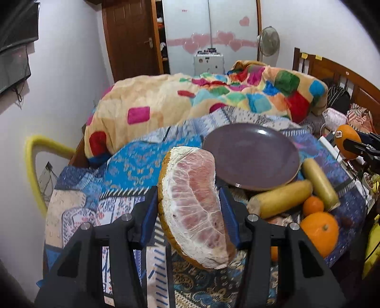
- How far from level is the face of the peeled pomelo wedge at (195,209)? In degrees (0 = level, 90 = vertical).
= 29 degrees
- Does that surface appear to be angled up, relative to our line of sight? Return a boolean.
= true
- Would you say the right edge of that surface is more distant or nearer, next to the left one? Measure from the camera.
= more distant
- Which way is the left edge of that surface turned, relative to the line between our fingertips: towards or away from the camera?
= towards
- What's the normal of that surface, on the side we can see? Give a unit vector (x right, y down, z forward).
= x=0.35, y=-0.63, z=-0.70
